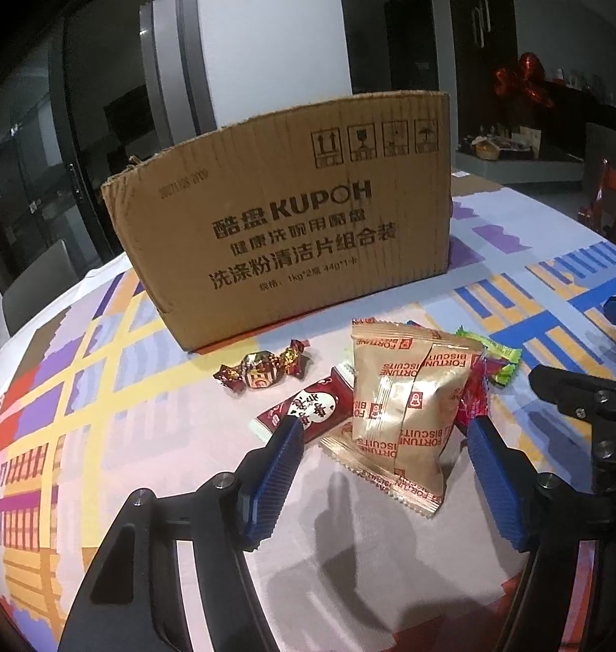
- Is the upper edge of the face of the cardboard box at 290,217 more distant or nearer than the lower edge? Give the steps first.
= Normal (right, down, forward): x=0.17, y=0.64, z=-0.75
Result: Nearer
